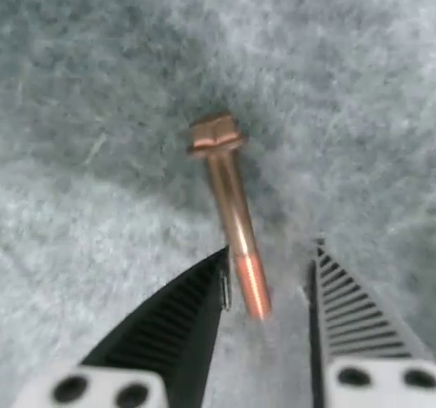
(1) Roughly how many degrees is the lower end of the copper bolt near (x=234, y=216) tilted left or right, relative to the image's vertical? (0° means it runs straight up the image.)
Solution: right by 15°
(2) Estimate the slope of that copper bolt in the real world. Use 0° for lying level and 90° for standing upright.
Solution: 1°
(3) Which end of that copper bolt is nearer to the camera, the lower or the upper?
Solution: upper
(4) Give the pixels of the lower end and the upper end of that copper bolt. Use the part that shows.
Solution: (x=263, y=318) and (x=207, y=116)
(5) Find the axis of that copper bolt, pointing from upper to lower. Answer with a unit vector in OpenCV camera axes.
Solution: (0.27, 0.93, 0.25)
